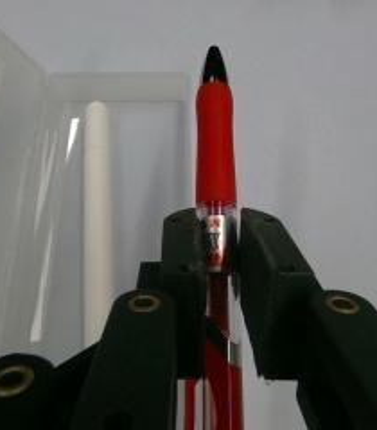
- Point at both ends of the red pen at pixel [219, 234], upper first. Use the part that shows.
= [212, 47] and [226, 429]
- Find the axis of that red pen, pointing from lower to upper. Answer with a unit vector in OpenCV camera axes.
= x=-0.02, y=-0.97, z=0.24
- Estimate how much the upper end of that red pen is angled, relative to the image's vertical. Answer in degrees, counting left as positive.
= 2
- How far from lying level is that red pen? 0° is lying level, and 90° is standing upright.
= 8 degrees
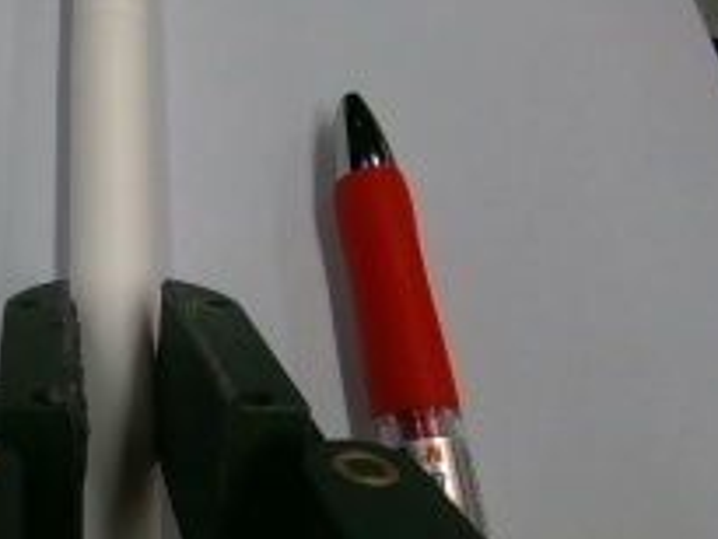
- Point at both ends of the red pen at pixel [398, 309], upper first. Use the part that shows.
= [345, 96] and [452, 536]
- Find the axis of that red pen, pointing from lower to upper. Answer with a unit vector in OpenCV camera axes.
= x=-0.20, y=-0.92, z=0.34
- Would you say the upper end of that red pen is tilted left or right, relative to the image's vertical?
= Left
